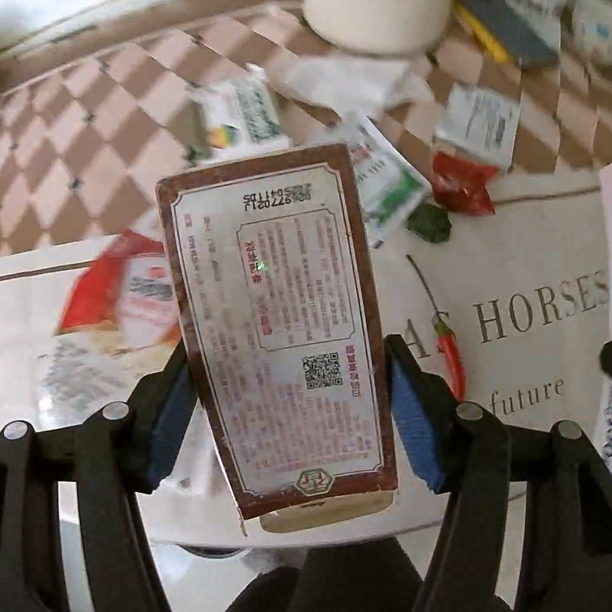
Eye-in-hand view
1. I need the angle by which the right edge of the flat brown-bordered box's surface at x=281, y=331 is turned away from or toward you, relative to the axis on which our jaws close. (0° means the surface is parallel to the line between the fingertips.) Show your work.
Normal (right, down, forward): [0.07, 0.16, -0.98]
Line between the fingertips: [1.00, 0.00, 0.06]
Result: 0°
